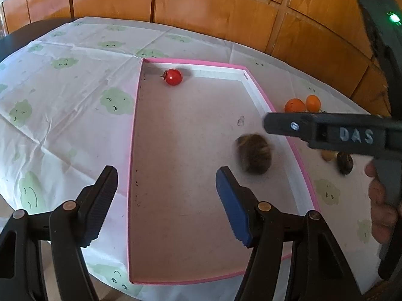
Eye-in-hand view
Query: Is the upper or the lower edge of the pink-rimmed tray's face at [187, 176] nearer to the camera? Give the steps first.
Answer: Normal (right, down, forward): (0.23, -0.56, -0.80)
Result: lower
